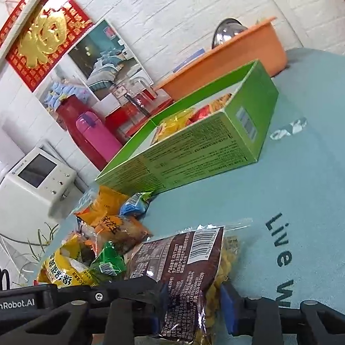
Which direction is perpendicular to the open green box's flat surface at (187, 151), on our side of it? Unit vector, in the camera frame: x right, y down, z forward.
(-0.40, 0.65, -0.64)
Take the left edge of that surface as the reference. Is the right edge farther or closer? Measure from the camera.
Closer
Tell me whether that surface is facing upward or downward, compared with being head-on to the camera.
Down
